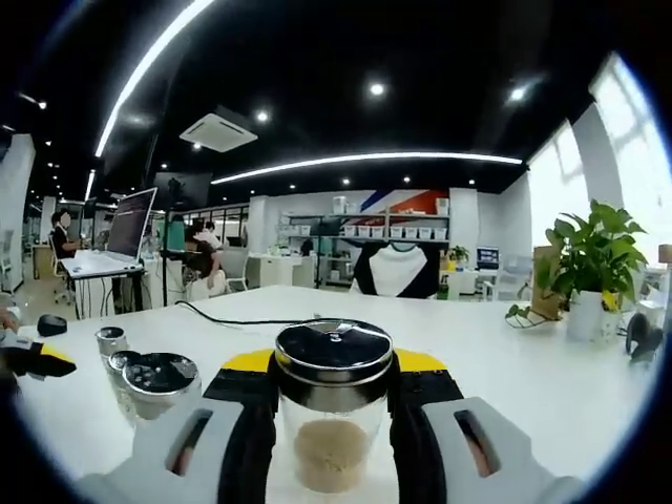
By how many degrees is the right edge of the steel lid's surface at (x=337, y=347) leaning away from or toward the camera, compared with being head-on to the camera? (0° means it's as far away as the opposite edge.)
away by 5°
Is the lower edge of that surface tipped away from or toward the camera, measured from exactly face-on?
toward
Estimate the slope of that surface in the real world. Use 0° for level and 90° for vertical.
11°
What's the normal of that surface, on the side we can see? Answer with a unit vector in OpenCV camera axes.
x=0.05, y=-0.98, z=-0.19
